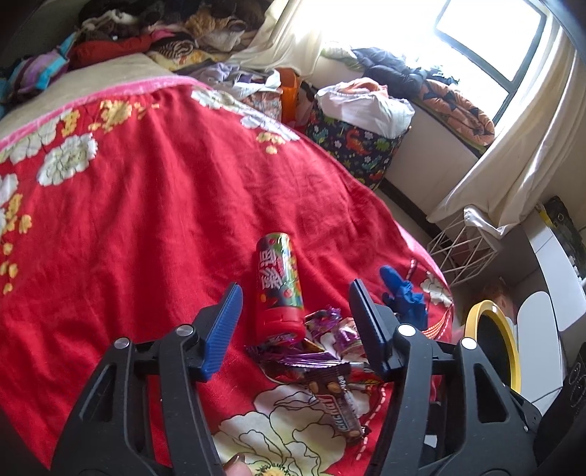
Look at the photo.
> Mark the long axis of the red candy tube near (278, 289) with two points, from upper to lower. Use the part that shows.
(275, 233) and (281, 345)
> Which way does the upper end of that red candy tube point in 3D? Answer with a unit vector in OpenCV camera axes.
[-0.08, -0.70, 0.71]
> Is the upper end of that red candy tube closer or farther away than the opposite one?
Farther away.
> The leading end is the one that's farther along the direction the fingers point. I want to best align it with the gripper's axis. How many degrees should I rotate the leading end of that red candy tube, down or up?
Turn it 28° down.
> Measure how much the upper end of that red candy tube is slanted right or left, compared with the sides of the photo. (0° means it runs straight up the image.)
3° left.
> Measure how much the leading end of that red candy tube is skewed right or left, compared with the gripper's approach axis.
5° left.
